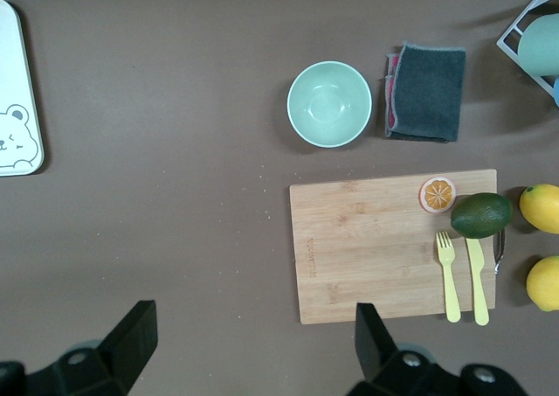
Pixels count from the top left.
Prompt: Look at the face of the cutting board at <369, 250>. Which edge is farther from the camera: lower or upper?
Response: lower

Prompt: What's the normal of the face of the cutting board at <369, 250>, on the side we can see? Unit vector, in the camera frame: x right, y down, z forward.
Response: [-0.02, 0.19, -0.98]

